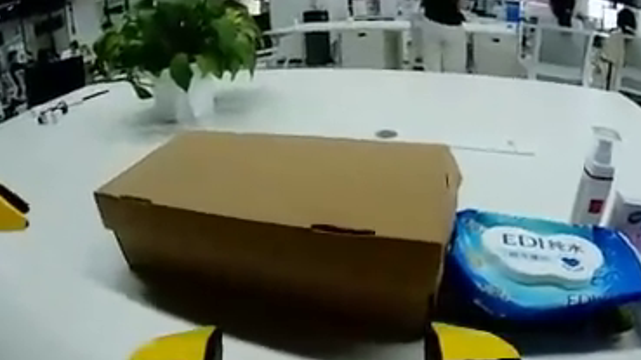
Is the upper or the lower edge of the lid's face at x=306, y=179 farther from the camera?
Upper.
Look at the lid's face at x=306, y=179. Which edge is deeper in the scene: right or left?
Left.
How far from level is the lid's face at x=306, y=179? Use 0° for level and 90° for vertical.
0°.
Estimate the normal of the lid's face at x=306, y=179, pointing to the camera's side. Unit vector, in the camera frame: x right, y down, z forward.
x=-0.07, y=-0.88, z=-0.46
